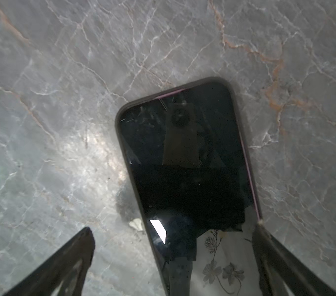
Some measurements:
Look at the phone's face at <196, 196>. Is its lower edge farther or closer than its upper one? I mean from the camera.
farther
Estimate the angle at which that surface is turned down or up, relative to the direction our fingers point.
18° up
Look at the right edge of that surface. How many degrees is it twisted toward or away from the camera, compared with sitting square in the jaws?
1° toward the camera
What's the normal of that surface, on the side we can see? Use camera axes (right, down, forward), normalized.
[-0.03, 0.19, -0.98]
